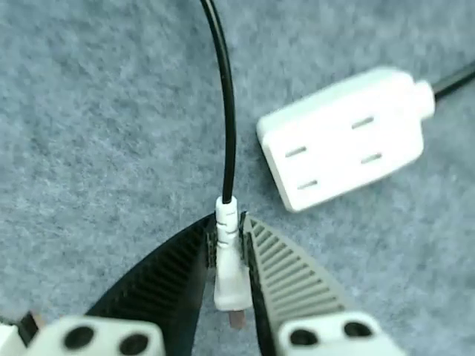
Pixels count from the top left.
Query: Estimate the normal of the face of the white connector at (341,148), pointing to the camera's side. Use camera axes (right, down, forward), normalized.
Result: x=0.04, y=0.39, z=-0.92
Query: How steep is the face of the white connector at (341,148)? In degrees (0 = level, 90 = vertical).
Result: 1 deg.
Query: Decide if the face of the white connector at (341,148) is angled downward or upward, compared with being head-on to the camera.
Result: Down.
